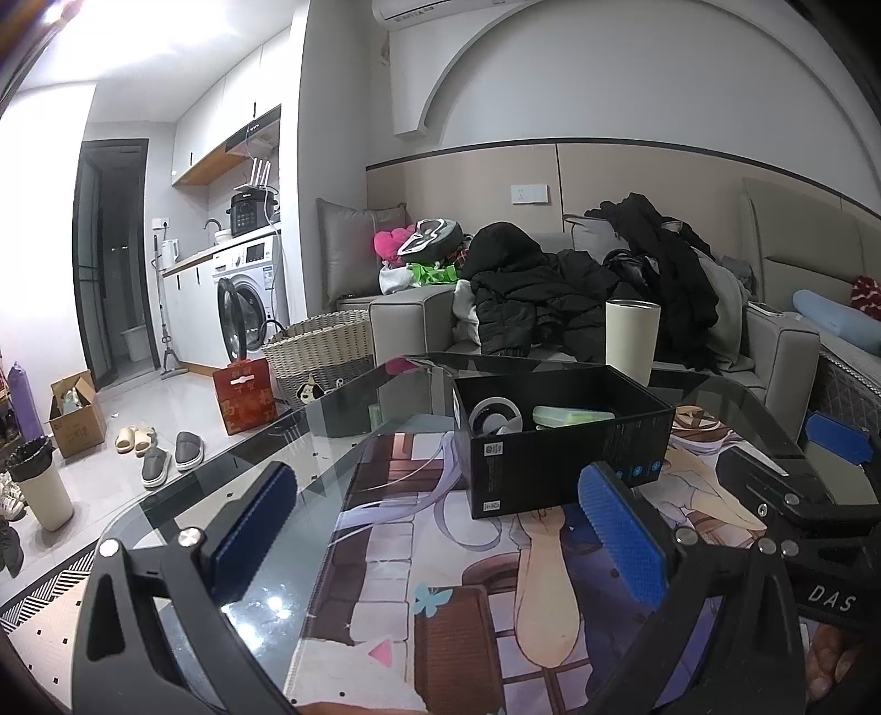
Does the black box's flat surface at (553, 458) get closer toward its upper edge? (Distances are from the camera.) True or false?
True
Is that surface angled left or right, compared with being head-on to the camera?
Right
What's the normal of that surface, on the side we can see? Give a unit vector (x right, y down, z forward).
x=0.07, y=0.27, z=-0.96
